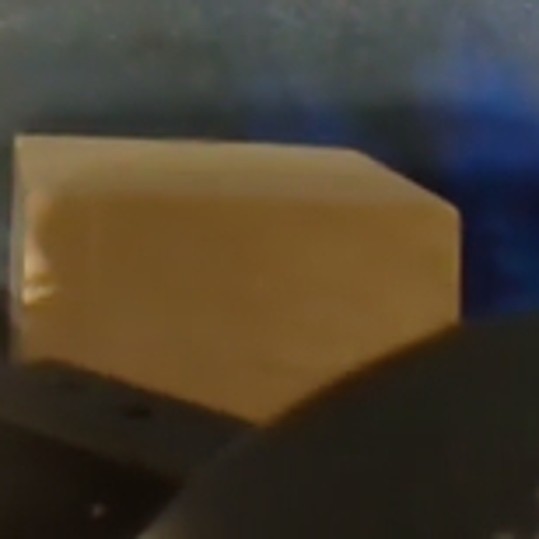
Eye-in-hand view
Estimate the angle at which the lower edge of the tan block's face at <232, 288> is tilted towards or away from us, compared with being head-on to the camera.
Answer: 8° away from us
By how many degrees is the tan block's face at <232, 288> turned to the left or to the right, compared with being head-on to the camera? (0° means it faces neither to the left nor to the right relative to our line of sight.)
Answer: 12° to the right
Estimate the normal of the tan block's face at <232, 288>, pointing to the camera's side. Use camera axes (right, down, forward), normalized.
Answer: [0.24, 0.12, -0.96]
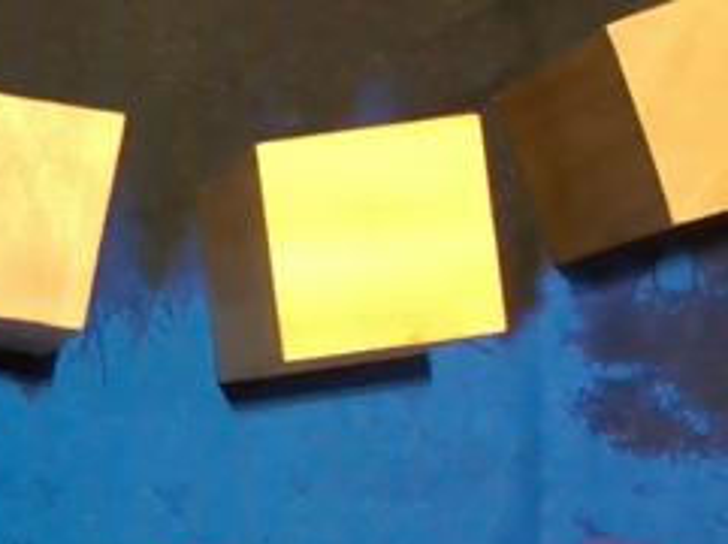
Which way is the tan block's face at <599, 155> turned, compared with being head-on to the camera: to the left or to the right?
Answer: to the left
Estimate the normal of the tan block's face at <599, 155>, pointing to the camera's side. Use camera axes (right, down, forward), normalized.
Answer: [-0.87, 0.31, -0.40]
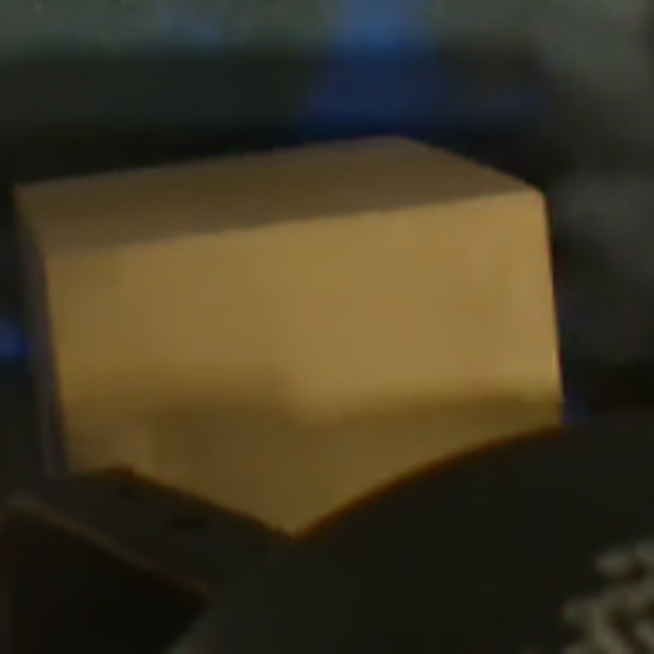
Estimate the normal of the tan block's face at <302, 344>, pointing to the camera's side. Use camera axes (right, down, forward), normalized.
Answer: [0.28, 0.22, -0.93]
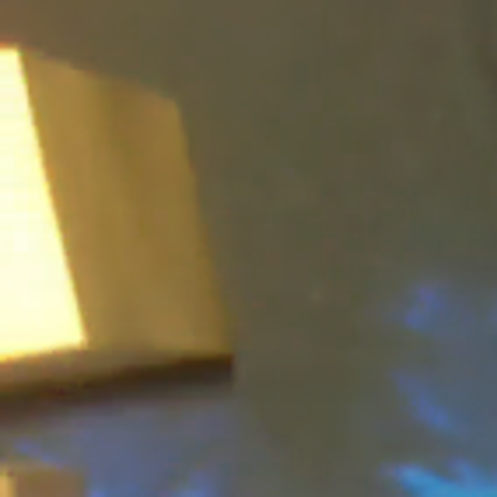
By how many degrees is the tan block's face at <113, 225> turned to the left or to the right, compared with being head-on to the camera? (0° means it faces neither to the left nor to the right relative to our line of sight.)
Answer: 60° to the right
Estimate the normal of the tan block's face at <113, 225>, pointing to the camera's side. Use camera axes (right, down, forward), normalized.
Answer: [0.88, -0.19, -0.43]
